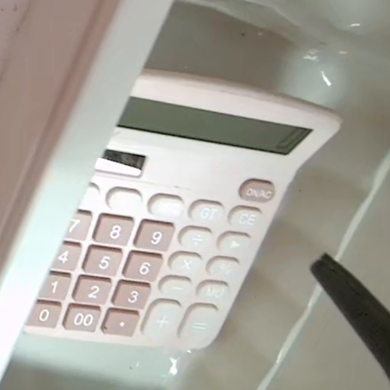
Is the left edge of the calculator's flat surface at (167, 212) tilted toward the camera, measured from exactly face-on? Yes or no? Yes
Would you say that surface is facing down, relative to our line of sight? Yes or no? Yes
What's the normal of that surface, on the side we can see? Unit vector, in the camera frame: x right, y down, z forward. x=0.39, y=0.54, z=-0.75
